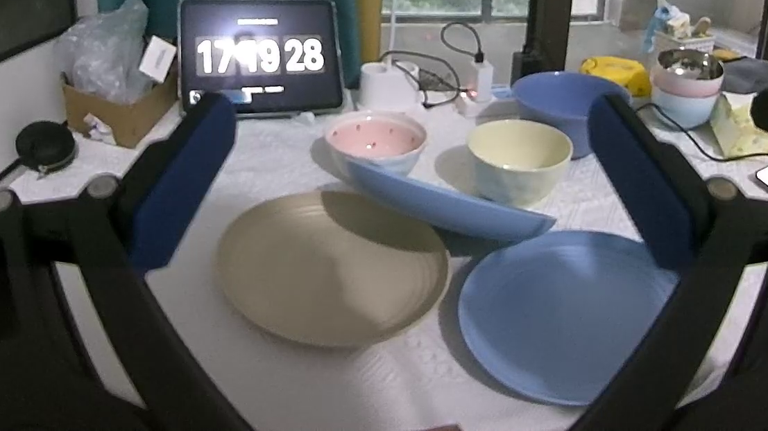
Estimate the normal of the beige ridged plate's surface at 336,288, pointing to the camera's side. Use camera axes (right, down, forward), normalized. [0.03, -0.77, -0.64]
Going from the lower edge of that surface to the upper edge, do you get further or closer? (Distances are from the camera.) Further
